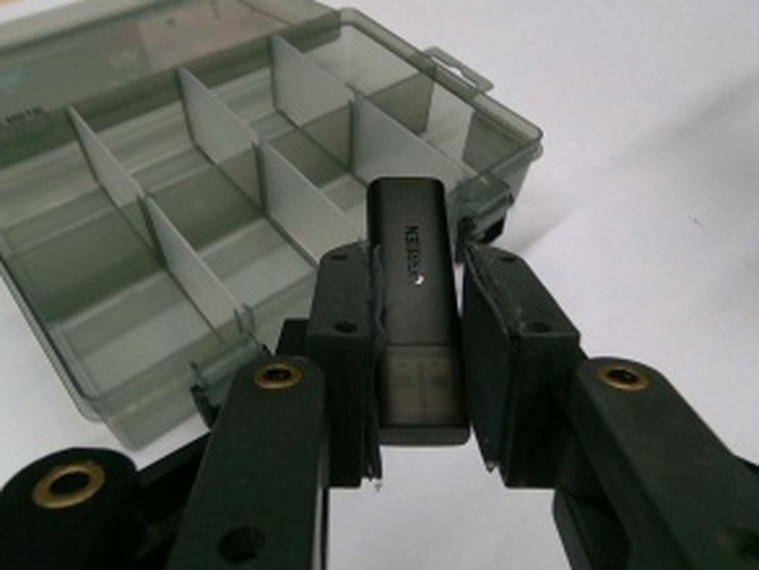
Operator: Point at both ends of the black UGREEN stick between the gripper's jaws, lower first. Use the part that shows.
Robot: x=428, y=445 and x=407, y=178
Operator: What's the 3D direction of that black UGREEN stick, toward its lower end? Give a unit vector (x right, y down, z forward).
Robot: (0.03, 0.83, -0.55)
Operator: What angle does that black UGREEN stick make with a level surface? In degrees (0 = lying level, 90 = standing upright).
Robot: 4°
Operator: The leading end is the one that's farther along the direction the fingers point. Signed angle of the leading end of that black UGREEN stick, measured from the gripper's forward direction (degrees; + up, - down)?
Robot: 40
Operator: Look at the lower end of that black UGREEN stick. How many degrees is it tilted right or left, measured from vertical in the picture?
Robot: Right by 4°
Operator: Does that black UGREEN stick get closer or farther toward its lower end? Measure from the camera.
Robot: Closer
